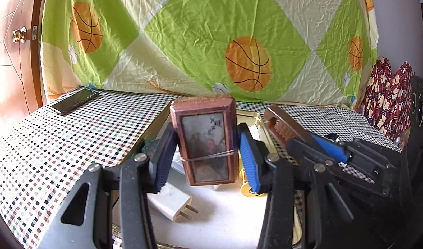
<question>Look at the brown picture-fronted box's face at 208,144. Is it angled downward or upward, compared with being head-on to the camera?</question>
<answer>Downward</answer>
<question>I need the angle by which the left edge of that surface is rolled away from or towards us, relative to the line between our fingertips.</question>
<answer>0°</answer>
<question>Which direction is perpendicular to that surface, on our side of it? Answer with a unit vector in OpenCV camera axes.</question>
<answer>(0.04, 0.40, -0.92)</answer>
